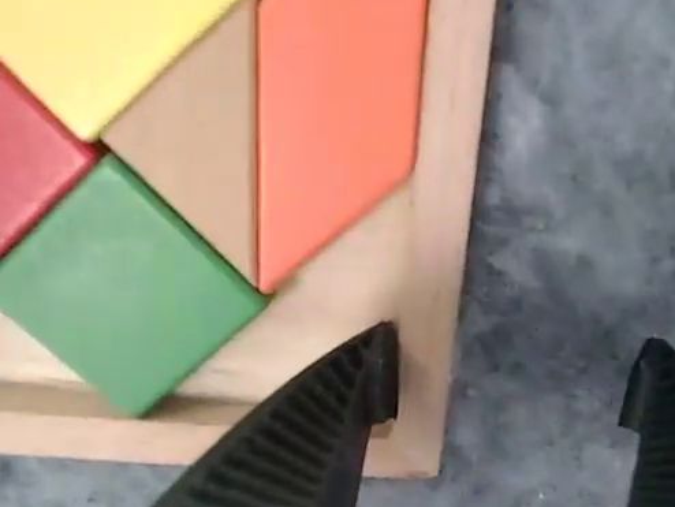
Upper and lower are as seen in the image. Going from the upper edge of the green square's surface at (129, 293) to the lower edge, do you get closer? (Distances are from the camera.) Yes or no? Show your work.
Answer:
Normal (right, down, forward): [-0.15, 0.34, -0.93]
Result: no
